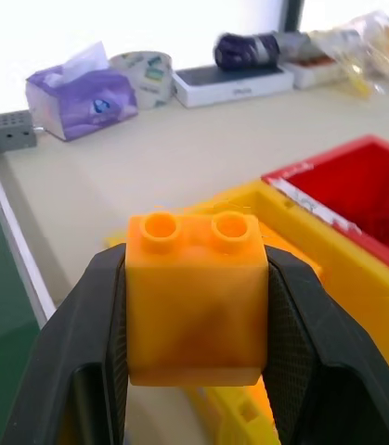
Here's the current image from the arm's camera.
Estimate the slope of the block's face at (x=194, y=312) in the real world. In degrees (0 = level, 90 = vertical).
54°
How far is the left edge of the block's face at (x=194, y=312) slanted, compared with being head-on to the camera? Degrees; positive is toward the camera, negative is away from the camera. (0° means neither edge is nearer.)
4
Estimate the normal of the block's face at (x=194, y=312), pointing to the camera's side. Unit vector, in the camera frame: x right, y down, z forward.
x=0.08, y=0.06, z=-1.00
